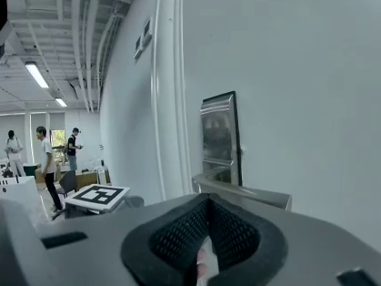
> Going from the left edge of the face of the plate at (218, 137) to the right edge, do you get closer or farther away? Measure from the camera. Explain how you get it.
Normal (right, down, forward): (-0.80, 0.07, -0.60)
Result: closer
